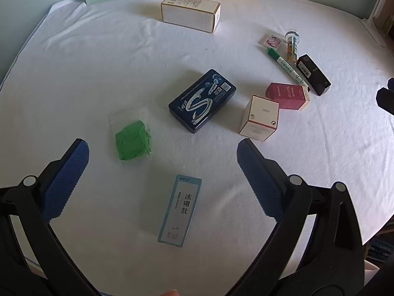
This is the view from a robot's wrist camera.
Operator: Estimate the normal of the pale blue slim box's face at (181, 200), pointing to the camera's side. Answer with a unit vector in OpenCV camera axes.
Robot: (0.05, -0.32, -0.95)
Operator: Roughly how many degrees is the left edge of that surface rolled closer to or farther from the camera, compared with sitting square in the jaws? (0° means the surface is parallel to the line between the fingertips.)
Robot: 7° farther from the camera
